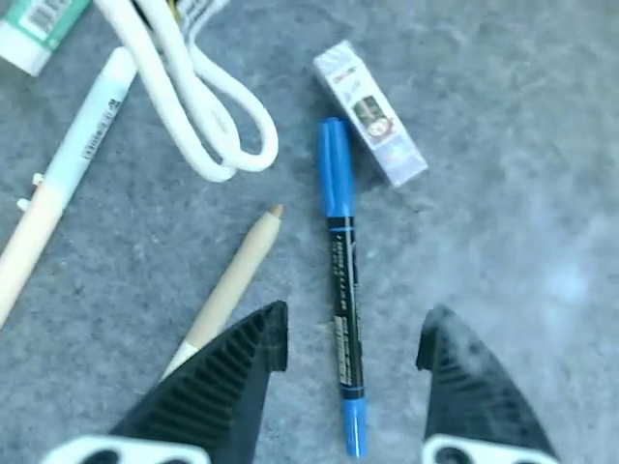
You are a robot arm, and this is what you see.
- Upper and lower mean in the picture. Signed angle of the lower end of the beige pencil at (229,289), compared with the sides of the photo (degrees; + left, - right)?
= 32
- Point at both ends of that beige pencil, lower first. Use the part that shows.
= (171,382) and (281,205)
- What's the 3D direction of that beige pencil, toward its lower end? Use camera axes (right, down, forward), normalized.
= (-0.53, 0.85, -0.02)
